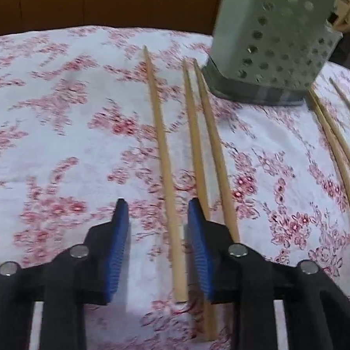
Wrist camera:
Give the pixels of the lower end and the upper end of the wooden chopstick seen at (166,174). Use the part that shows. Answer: (184,302) and (146,45)
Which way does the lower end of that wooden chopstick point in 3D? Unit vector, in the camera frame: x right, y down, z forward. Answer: x=0.14, y=0.84, z=-0.53
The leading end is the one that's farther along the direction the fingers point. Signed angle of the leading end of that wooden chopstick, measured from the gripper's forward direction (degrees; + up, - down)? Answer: 35
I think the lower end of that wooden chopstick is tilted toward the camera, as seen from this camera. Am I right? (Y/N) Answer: Y
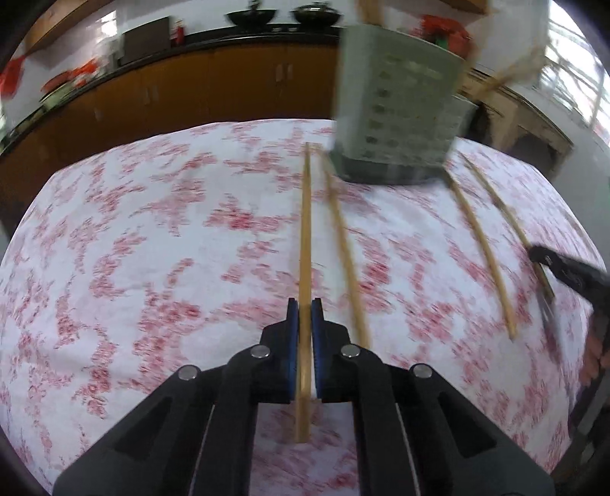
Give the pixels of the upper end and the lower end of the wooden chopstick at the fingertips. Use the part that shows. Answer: (306,142) and (303,442)
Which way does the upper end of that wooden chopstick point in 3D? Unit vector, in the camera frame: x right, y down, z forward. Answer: x=0.01, y=-0.78, z=0.63
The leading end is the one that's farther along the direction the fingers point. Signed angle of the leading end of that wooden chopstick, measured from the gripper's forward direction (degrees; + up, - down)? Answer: 36
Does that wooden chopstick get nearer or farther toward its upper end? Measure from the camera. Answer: Farther.
